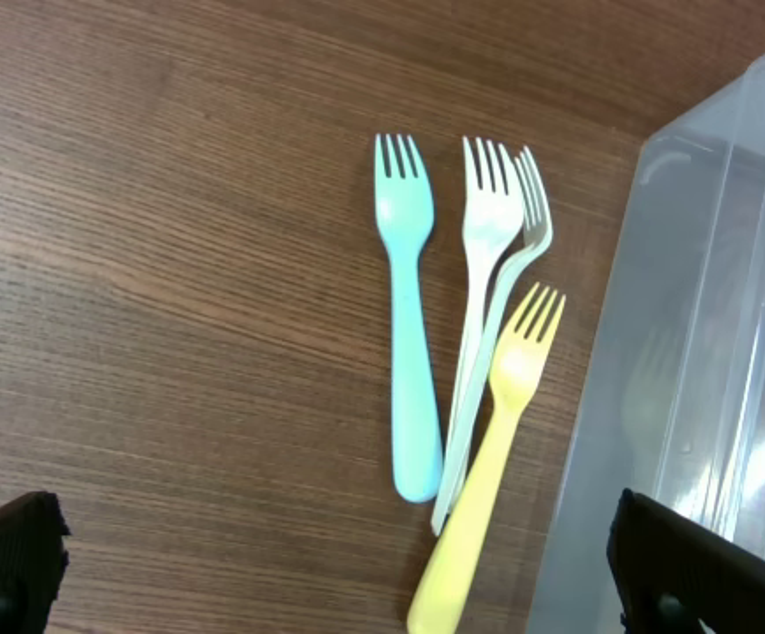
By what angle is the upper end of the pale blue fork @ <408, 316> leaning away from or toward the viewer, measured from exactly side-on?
Away from the viewer by 3 degrees
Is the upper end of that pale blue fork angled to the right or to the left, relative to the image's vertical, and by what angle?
To the left by 2 degrees
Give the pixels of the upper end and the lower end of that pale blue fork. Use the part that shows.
<400, 132> and <416, 501>
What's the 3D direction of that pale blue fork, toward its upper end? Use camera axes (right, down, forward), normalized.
x=-0.04, y=-1.00, z=0.04
